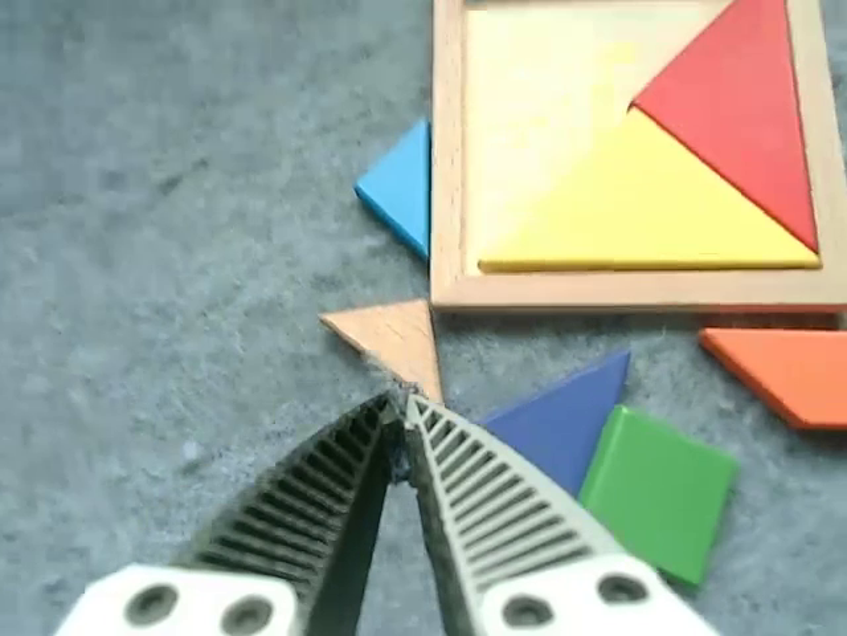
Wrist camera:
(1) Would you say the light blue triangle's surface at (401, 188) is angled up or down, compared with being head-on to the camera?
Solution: Up.
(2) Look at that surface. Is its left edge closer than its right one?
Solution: Nope.
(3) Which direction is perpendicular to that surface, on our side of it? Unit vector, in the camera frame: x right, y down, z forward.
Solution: x=-0.11, y=-0.22, z=-0.97
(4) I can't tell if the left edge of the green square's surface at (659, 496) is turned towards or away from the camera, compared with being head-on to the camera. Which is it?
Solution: Towards the camera.
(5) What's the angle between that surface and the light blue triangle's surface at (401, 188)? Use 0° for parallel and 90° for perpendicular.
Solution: 12 degrees.
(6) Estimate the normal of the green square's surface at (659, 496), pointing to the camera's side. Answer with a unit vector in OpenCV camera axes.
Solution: x=0.10, y=-0.16, z=-0.98
